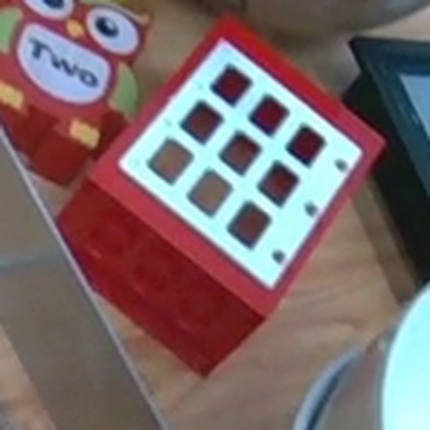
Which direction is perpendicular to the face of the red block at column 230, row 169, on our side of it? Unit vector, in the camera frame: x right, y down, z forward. [0.52, -0.58, -0.63]
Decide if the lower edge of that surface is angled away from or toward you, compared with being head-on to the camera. Toward me.
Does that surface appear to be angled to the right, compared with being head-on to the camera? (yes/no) Yes.
